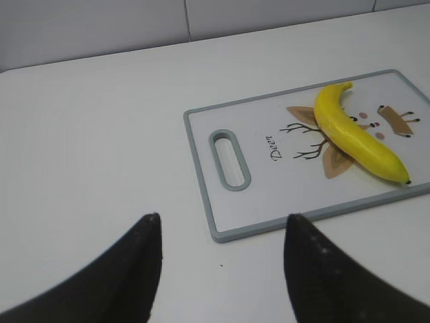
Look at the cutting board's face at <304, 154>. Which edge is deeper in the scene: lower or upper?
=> The upper edge.
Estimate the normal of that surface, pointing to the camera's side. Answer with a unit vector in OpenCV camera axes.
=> x=-0.08, y=-0.64, z=-0.77
